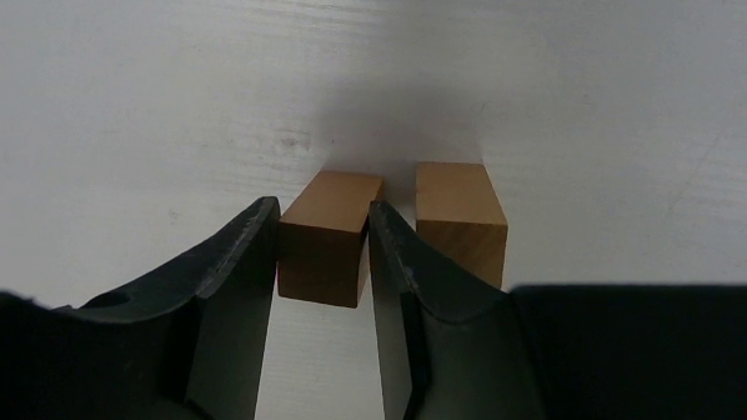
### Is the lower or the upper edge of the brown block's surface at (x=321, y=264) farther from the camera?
the lower edge

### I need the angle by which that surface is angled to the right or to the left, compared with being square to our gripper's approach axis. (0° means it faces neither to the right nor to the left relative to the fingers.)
to the left by 13°

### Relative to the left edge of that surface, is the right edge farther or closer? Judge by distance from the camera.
closer

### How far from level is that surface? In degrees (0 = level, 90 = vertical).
3°

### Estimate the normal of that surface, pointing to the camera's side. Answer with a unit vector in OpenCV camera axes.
[-0.13, 0.38, -0.92]

